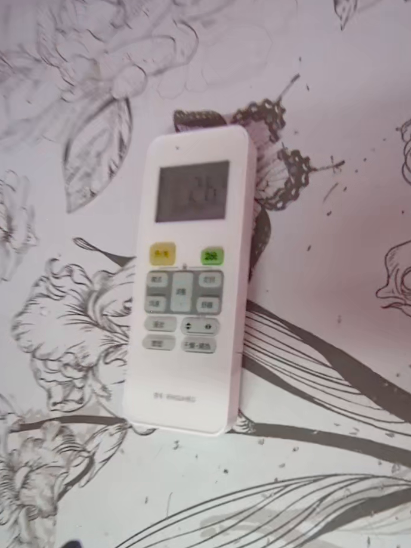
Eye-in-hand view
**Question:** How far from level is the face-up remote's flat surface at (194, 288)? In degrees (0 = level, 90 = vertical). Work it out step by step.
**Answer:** Normal (right, down, forward): x=-0.46, y=-0.22, z=-0.86
Up: x=-0.45, y=-0.22, z=-0.87
Result: 1 deg

